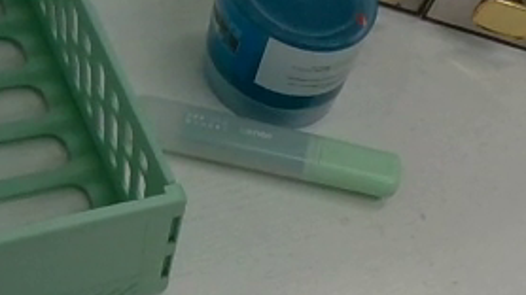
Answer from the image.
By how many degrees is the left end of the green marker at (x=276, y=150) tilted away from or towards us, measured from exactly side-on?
2° towards us.
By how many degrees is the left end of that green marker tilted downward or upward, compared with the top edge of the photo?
14° upward.
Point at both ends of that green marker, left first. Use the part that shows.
(x=137, y=116) and (x=399, y=179)
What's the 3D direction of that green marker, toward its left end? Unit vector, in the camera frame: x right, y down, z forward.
x=-0.97, y=-0.22, z=-0.02
